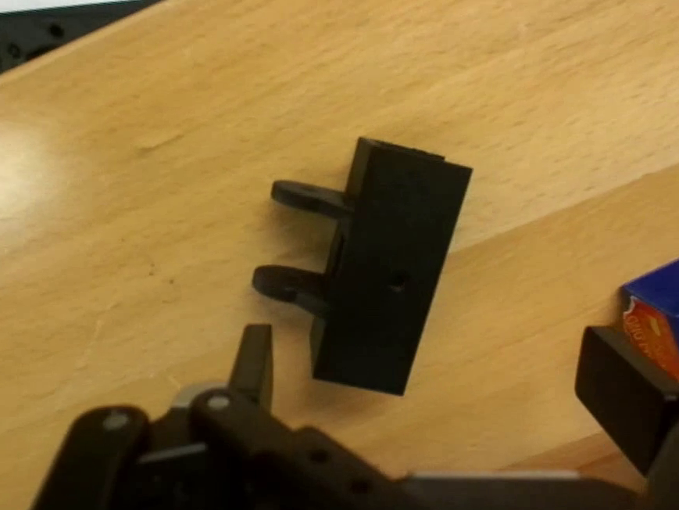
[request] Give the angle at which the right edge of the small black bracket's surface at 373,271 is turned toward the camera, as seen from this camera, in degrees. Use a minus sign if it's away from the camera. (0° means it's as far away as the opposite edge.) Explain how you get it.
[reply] Normal (right, down, forward): (0.06, 0.28, -0.96)
Result: -7
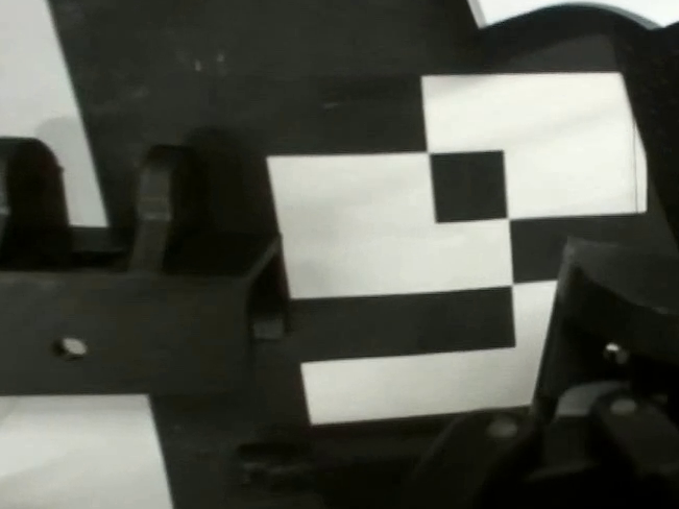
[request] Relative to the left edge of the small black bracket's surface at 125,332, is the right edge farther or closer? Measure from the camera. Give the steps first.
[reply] Normal (right, down, forward): (-0.18, 0.34, -0.92)
Result: Closer
